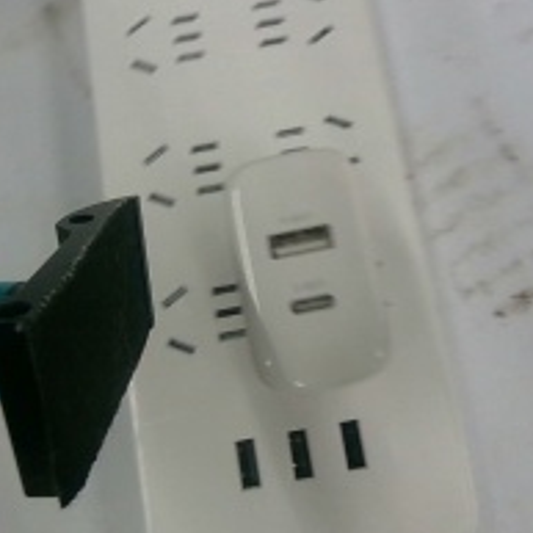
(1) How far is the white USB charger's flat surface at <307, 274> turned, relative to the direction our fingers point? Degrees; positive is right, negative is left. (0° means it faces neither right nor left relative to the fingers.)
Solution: -2
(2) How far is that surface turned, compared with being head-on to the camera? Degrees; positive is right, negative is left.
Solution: -2
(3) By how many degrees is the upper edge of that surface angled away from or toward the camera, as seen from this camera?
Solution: 10 deg away
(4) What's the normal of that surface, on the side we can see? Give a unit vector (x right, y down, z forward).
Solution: x=-0.10, y=-0.18, z=-0.98
